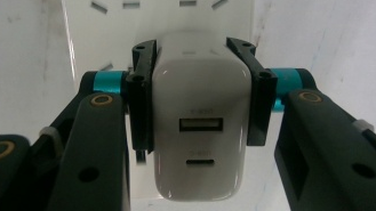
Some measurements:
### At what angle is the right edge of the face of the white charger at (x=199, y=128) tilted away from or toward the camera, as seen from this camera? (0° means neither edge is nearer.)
Away from the camera by 7°.

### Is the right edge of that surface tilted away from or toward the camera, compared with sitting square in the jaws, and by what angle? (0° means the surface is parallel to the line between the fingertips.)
0°.

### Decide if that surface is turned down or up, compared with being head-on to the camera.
Down.

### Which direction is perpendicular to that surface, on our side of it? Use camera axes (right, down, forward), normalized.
(0.07, 0.41, -0.91)

